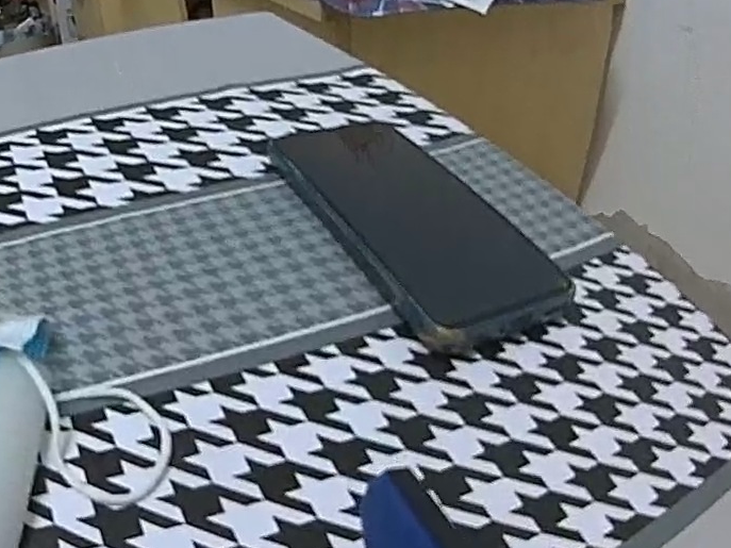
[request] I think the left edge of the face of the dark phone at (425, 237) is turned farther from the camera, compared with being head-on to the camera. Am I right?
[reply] no
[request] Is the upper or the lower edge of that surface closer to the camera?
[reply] lower
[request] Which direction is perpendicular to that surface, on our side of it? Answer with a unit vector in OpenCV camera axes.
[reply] x=0.11, y=-0.79, z=-0.61
